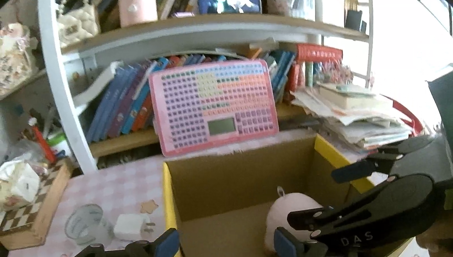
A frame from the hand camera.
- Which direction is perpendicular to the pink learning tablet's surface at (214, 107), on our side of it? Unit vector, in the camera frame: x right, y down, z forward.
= x=0.26, y=-0.04, z=-0.97
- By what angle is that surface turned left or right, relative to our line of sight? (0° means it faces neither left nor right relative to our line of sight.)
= right by 12 degrees
